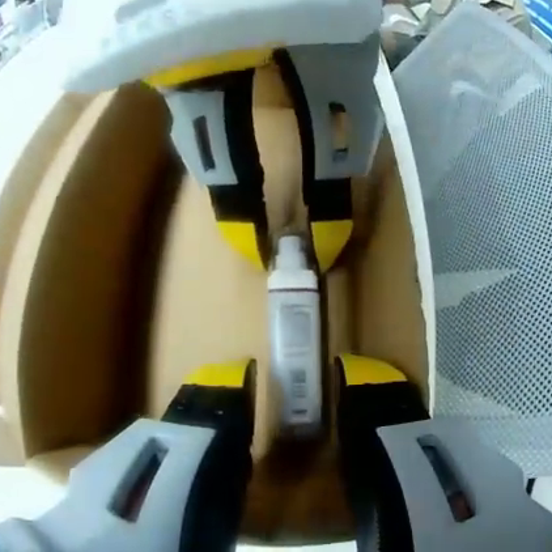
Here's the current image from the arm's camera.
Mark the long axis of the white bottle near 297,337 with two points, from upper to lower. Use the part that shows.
291,235 and 302,436
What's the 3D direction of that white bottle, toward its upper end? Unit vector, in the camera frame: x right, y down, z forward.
(-0.03, -0.95, 0.31)
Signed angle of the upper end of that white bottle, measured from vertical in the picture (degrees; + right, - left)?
-3
